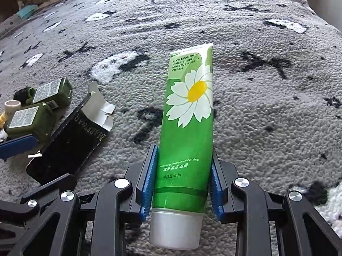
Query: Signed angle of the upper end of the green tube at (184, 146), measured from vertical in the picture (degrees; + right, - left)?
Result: 4
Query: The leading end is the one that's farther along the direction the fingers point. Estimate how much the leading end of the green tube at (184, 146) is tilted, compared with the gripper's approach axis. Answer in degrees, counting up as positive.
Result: 45
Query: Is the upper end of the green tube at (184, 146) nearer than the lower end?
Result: no
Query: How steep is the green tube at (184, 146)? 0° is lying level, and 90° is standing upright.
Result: 9°
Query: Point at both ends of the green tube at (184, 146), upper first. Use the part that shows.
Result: (191, 41) and (176, 249)
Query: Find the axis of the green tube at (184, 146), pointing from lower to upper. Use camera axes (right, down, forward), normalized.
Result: x=0.10, y=-0.92, z=0.39
